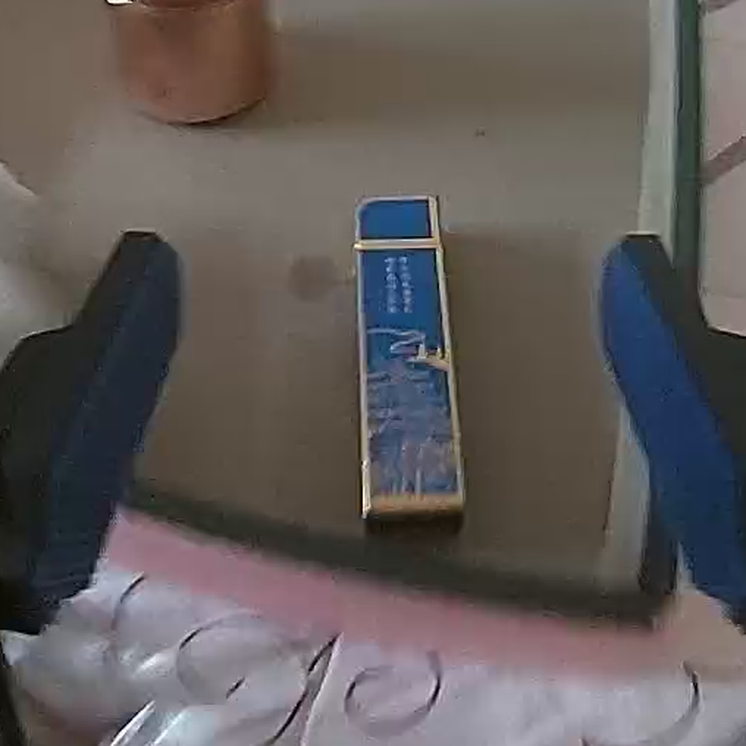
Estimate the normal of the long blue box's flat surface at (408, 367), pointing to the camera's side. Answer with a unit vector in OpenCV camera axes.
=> (0.01, -0.46, -0.89)
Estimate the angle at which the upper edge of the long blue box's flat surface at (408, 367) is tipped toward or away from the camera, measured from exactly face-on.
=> away from the camera by 28°
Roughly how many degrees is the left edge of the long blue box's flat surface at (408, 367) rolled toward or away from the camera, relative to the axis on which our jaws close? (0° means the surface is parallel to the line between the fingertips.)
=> toward the camera by 1°
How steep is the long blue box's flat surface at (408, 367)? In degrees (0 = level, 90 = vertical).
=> 1°
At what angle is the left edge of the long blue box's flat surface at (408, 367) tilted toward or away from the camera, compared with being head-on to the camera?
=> toward the camera by 2°
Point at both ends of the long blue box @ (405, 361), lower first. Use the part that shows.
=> (414, 524) and (397, 197)
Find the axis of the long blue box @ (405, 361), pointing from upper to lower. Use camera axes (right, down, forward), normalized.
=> (0.02, 0.89, -0.46)
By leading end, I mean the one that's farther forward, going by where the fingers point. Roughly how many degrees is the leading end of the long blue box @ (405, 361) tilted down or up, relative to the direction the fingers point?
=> up by 26°
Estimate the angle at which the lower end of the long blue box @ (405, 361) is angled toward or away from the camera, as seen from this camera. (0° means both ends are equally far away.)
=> toward the camera by 29°
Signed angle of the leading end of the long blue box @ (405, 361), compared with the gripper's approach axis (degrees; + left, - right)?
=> 2
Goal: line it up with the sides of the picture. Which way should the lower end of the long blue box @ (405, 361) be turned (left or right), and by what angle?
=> turn it left by 3°
